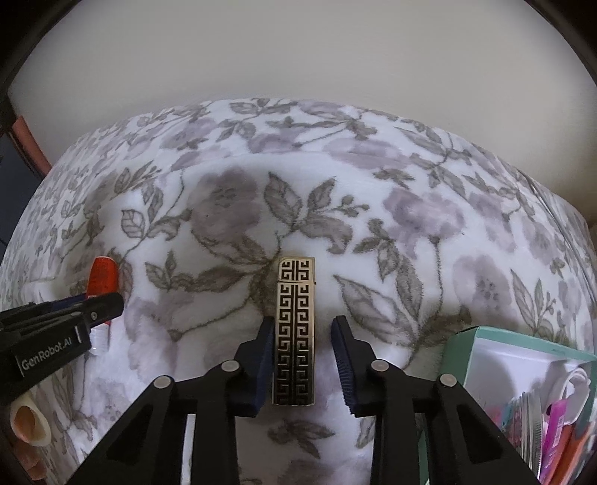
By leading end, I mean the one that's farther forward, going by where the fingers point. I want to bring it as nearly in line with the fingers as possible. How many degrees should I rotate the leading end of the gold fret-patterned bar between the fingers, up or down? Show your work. Ends: upper (297,256); lower (291,405)
Axis, lower to upper (right, down, forward): x=0.04, y=-0.89, z=0.46
Fingers: x=0.02, y=-0.17, z=0.99
Result: turn it 53° down
